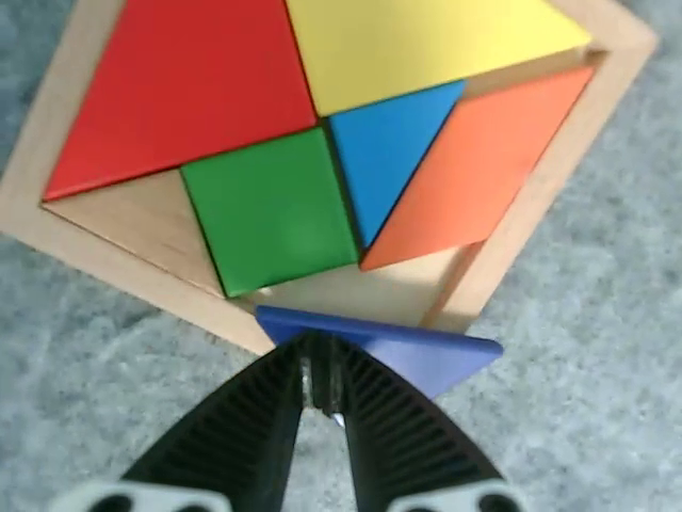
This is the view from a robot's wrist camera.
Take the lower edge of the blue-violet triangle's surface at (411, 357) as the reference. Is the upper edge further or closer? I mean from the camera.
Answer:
Closer
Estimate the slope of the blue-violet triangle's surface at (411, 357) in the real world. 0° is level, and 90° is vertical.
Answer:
12°
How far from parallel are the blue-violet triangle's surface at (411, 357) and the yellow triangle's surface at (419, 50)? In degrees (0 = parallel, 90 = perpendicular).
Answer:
13°
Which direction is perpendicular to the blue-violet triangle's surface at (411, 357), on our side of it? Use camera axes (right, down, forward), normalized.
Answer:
[-0.08, 0.39, -0.92]
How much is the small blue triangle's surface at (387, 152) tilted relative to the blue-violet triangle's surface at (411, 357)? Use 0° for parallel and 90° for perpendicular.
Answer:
12°
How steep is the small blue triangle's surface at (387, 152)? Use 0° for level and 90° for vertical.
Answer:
1°
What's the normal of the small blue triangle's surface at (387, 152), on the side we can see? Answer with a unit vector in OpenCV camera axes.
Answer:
[0.07, 0.25, -0.97]
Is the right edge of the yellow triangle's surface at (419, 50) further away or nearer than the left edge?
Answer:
Further away
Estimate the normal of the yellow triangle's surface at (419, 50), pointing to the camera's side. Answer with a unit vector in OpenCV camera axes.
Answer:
[0.08, 0.23, -0.97]
